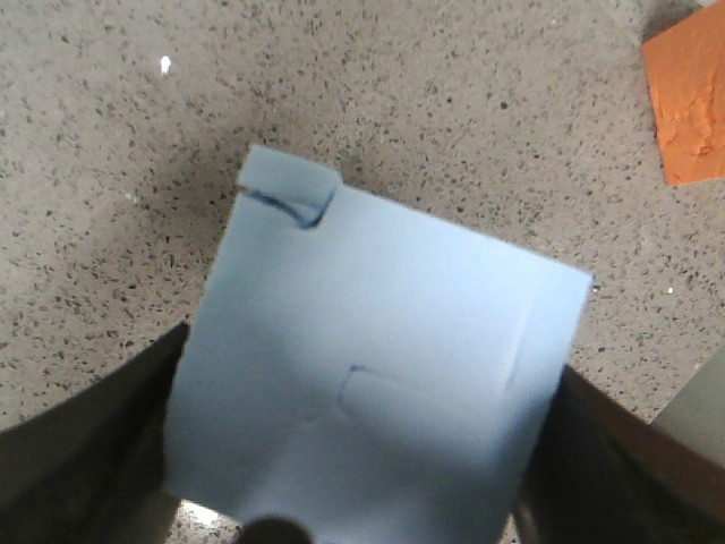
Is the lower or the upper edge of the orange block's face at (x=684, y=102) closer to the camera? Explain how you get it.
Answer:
Normal (right, down, forward): [-0.97, 0.20, -0.11]
Result: upper
